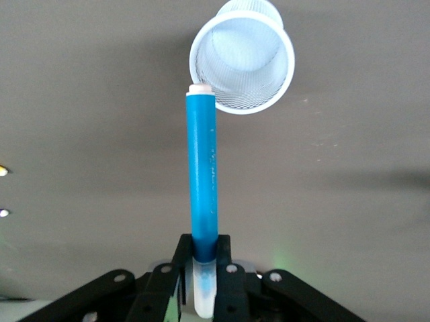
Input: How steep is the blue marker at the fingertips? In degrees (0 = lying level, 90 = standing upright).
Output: 26°.
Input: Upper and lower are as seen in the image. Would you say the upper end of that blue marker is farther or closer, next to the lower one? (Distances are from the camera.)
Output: Closer.
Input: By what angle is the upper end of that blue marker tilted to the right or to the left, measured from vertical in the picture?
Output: 1° left.
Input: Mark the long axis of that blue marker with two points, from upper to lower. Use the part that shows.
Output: (202,84) and (205,317)
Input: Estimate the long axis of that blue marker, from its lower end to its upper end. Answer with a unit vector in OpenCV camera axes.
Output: (0.00, -0.98, -0.21)
